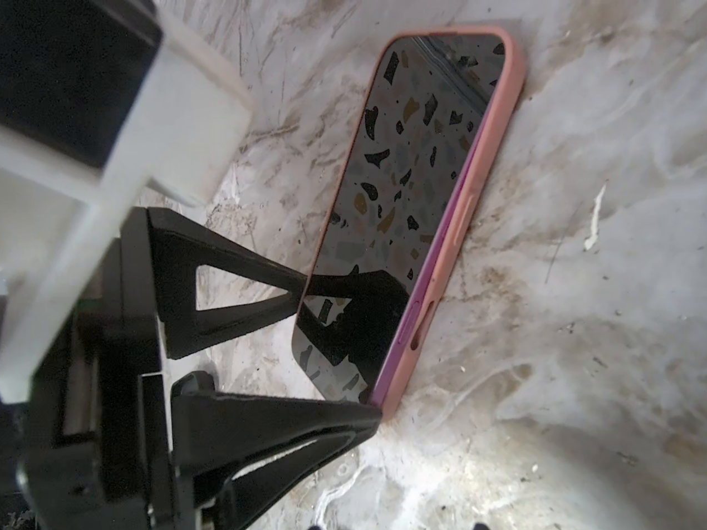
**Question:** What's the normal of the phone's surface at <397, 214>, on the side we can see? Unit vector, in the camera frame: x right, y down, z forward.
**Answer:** (-0.71, -0.16, -0.68)

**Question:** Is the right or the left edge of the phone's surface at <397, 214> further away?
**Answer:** left

